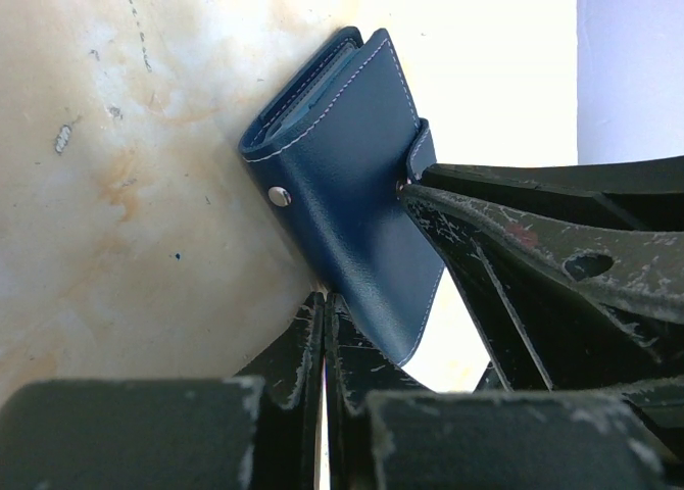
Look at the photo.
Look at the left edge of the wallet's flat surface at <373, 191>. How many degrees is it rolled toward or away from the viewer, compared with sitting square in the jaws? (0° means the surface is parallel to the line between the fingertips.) 49 degrees toward.
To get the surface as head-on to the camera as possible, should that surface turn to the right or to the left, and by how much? Turn it 56 degrees left.
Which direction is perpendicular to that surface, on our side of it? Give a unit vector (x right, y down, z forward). (0.79, 0.07, -0.61)
